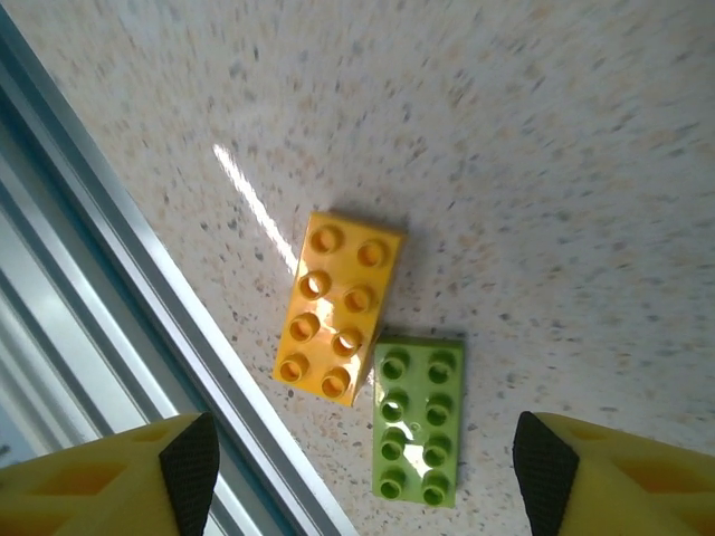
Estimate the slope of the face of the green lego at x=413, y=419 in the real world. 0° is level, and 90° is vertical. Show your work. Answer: Normal (right, down, forward): x=-0.20, y=0.14, z=-0.97
Up: x=-0.24, y=0.17, z=-0.96
Result: 3 degrees
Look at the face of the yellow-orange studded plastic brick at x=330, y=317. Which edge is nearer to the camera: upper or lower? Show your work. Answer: Normal (right, down, forward): x=-0.20, y=0.17, z=-0.96
Result: the upper edge
